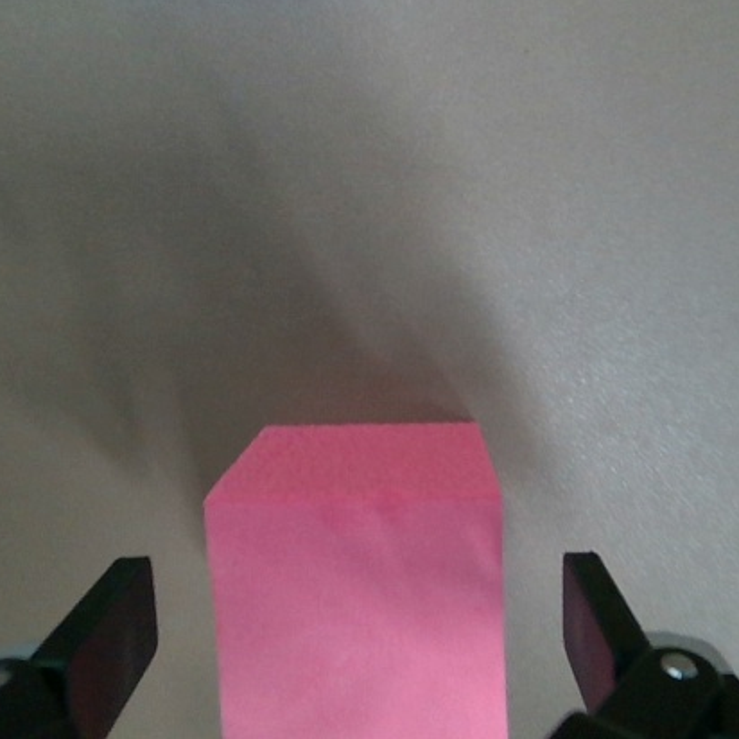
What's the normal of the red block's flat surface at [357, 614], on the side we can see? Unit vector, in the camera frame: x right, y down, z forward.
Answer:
x=-0.08, y=0.15, z=-0.99
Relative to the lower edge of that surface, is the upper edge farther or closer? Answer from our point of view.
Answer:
Closer.
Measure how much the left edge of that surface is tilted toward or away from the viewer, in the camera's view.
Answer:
Away from the viewer by 6°.
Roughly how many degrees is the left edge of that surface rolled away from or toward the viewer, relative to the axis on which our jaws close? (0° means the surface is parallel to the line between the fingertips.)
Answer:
Away from the viewer by 2°.
